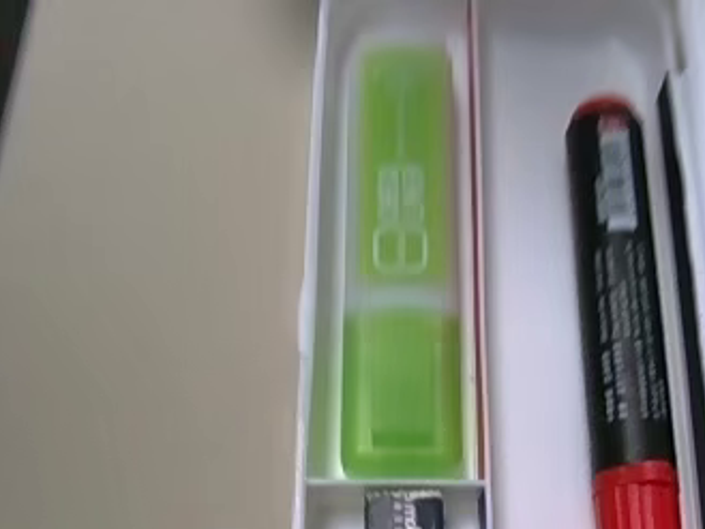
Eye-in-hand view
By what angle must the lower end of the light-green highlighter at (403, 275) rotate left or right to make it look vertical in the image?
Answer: 0°
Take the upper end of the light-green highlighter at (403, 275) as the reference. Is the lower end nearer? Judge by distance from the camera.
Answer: yes
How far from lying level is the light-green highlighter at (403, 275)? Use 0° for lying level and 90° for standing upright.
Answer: 0°
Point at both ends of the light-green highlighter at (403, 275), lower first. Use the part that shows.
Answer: (402, 478) and (403, 45)
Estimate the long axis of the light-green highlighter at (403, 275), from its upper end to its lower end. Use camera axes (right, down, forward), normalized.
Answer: [-0.03, 0.84, -0.54]
